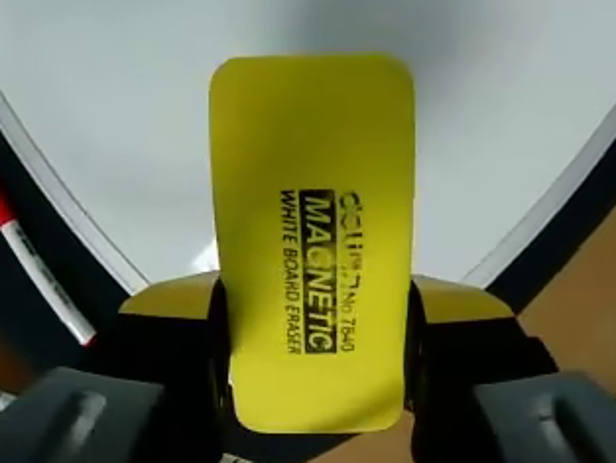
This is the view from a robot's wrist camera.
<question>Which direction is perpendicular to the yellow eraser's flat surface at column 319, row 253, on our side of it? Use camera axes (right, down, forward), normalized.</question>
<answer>(0.00, 0.24, -0.97)</answer>
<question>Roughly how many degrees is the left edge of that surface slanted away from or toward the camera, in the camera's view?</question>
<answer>2° toward</answer>
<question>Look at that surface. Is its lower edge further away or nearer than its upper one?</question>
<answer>Further away</answer>
